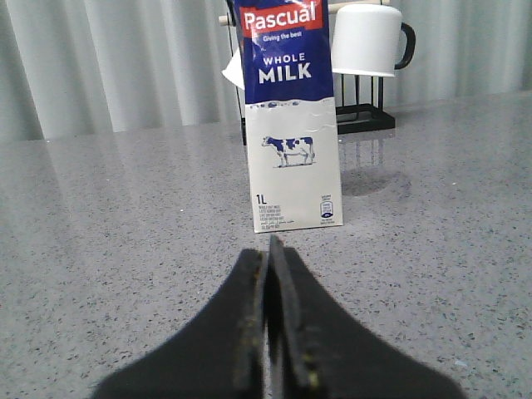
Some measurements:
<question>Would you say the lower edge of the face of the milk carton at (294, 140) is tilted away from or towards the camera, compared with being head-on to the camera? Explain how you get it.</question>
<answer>Normal (right, down, forward): (0.03, 0.46, -0.89)
Result: away</answer>
